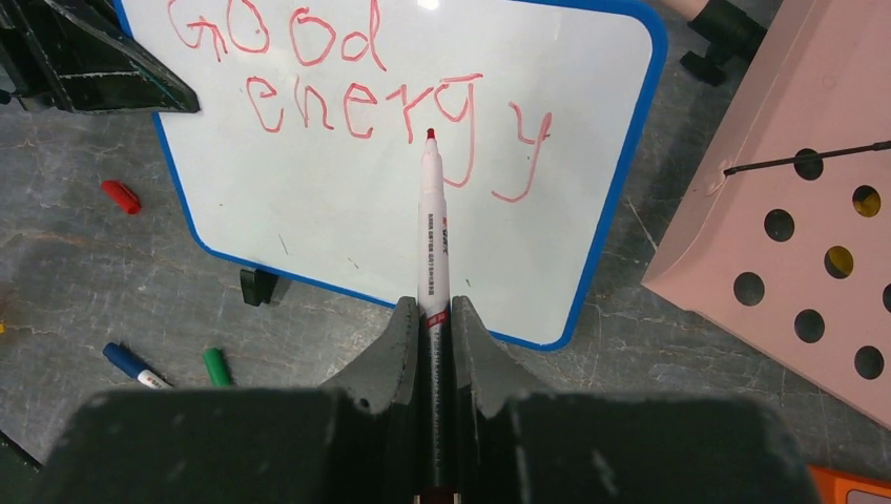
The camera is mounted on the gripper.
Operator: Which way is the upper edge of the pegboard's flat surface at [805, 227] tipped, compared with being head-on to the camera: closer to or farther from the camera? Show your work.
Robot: Normal (right, down, forward): (0.12, -0.07, -0.99)
Result: farther
